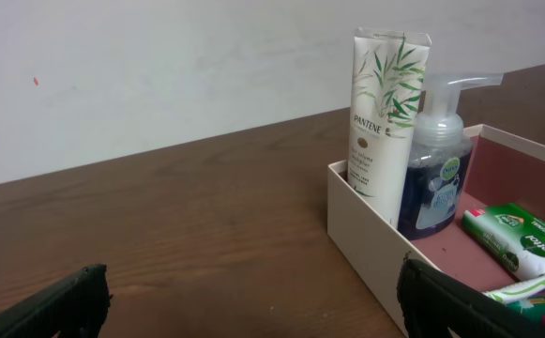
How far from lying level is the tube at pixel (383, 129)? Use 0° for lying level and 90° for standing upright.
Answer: 84°
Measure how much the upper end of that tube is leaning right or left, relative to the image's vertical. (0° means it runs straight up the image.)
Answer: right by 7°
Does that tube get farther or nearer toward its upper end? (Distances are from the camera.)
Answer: nearer
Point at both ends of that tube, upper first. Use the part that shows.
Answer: (395, 25) and (372, 224)
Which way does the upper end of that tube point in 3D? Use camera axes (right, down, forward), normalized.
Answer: x=-0.04, y=-0.90, z=-0.44
